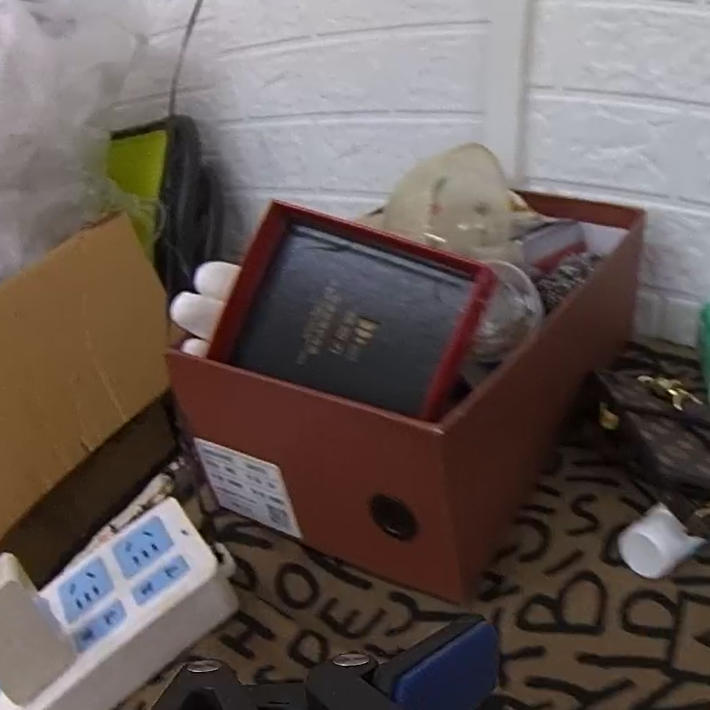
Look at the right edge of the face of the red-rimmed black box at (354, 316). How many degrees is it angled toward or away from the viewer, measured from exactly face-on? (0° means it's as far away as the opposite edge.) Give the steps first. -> Normal (right, down, forward): (-0.50, -0.13, -0.85)
Result: 31° toward
